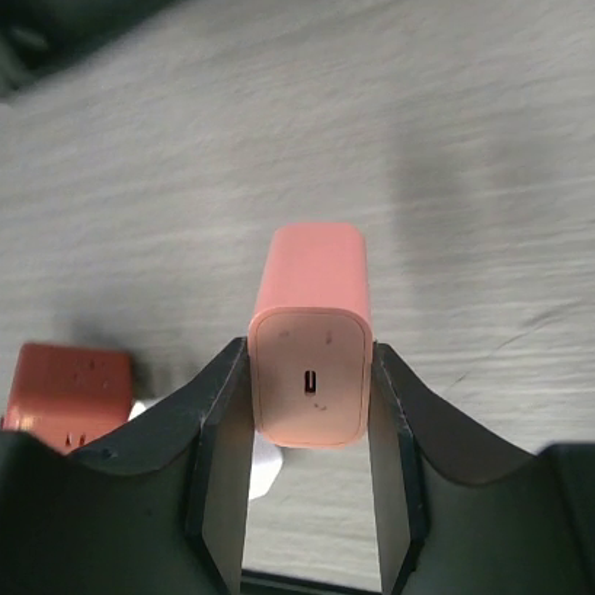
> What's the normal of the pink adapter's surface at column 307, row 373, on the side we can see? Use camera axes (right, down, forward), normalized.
(-0.11, 0.46, -0.88)
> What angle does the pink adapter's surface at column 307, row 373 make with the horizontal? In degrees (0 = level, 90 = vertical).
22 degrees.
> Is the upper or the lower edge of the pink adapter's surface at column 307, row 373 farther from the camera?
Lower.
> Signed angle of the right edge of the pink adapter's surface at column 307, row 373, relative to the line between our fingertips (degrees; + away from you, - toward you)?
-4
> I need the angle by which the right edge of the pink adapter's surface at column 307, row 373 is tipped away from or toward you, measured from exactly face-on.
6 degrees toward.
